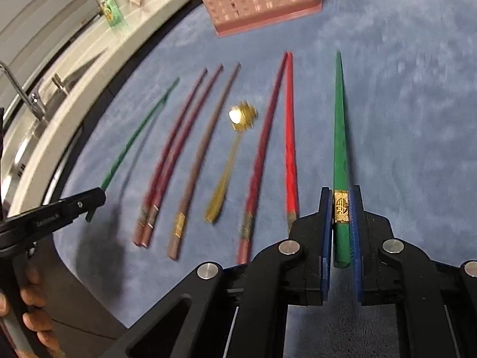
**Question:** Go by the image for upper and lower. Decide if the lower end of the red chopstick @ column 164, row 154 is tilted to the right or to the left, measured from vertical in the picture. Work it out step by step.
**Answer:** Ends: lower column 135, row 244; upper column 206, row 68
Result: left

